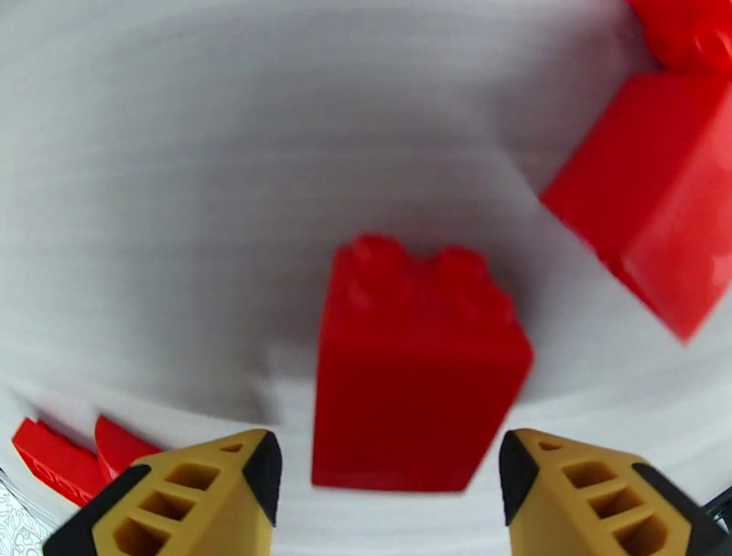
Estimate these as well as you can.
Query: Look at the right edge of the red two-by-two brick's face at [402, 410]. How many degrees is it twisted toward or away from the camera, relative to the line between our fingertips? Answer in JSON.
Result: {"direction": "away", "degrees": 1}
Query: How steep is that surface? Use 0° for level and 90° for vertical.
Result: 1°
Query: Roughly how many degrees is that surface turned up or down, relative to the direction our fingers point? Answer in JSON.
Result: {"direction": "up", "degrees": 2}
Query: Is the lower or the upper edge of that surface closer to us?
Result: Upper
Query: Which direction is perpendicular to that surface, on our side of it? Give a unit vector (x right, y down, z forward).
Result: (0.01, 0.43, -0.90)
